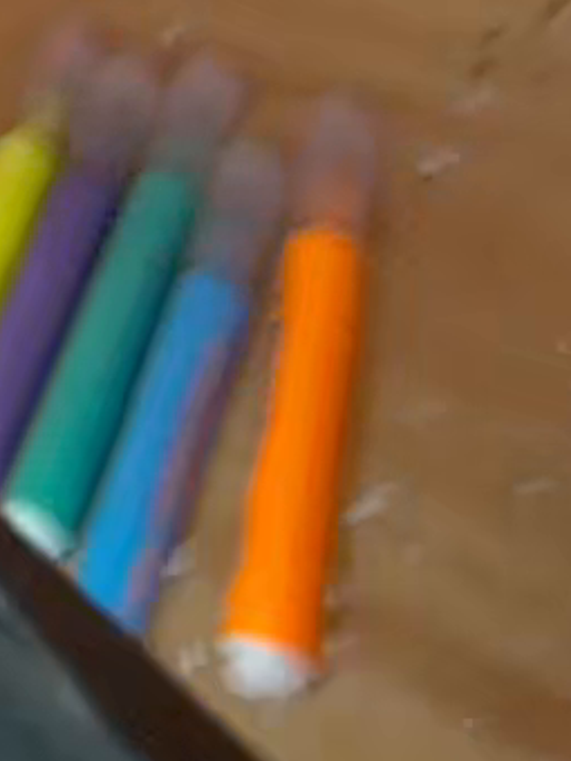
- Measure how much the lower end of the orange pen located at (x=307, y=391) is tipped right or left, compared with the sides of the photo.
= 7° left
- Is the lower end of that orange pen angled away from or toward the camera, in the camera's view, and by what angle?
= 25° toward
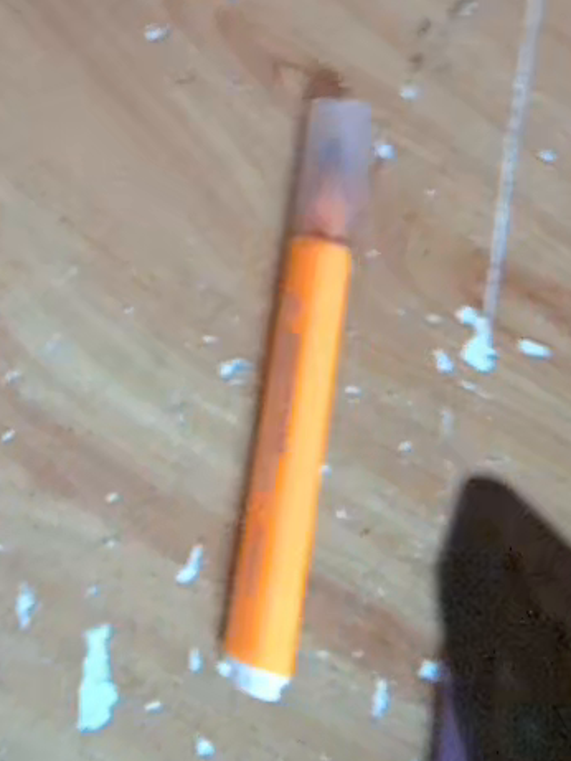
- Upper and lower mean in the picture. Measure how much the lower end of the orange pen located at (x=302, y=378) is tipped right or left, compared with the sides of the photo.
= 9° left
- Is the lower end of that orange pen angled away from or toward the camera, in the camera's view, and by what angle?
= 4° toward
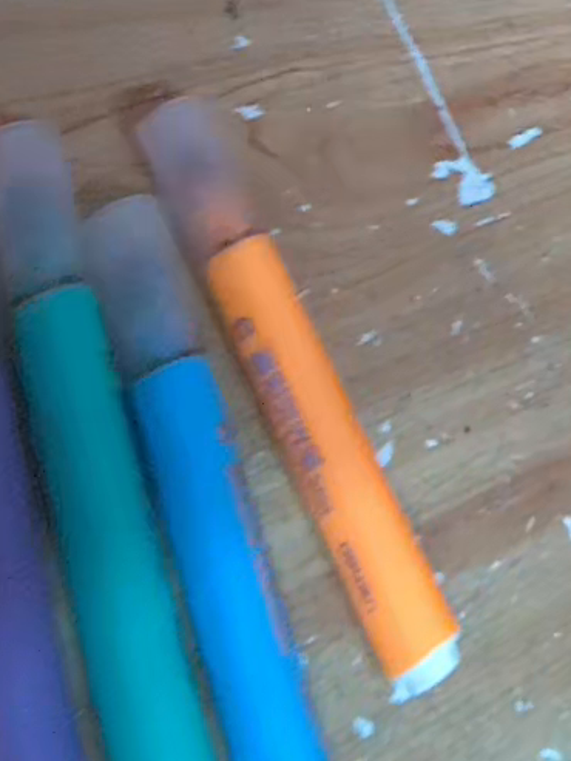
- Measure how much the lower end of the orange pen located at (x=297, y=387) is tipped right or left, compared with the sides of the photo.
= 25° right
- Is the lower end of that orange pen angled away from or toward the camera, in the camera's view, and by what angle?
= 8° toward
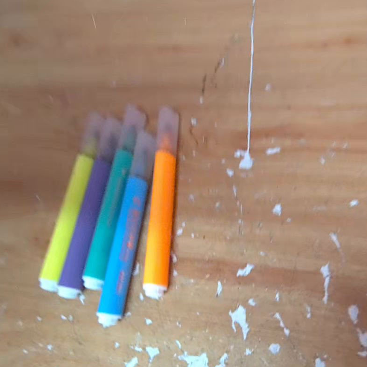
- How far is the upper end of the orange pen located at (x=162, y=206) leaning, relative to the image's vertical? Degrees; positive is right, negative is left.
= 5
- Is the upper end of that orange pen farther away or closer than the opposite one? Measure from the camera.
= Farther away
